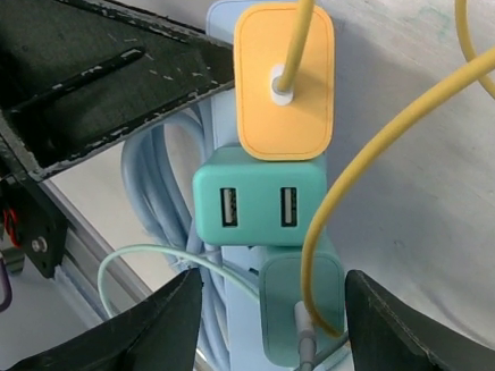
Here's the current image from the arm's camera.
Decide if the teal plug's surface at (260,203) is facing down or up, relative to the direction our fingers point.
up
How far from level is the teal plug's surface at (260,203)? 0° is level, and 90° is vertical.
31°
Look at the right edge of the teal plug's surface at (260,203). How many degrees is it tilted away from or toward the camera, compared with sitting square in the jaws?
toward by 5°
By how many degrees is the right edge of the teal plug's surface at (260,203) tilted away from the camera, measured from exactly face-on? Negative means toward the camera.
-7
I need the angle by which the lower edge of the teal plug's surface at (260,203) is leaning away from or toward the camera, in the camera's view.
away by 14°
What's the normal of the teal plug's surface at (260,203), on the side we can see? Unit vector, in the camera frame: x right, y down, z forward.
[-0.15, 0.21, -0.97]
